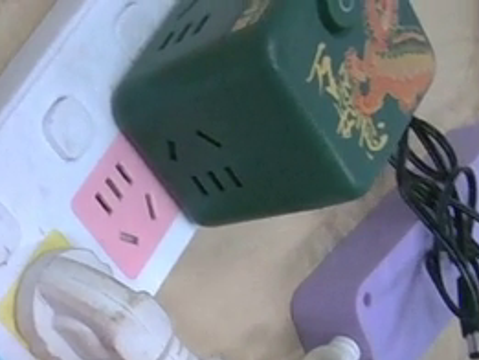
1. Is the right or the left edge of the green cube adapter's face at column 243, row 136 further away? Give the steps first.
Normal (right, down, forward): [-0.38, 0.64, -0.67]
Result: the left edge
